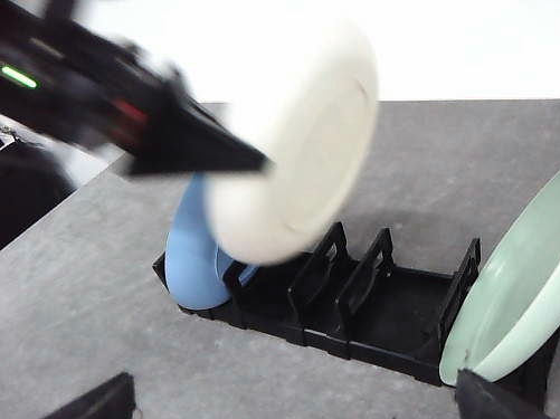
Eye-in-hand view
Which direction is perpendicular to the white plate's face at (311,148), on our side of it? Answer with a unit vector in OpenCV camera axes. (0.74, 0.41, -0.54)
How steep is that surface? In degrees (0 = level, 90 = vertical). 75°.
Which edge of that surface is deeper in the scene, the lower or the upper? The lower edge.
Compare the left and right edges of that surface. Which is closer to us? The left edge.
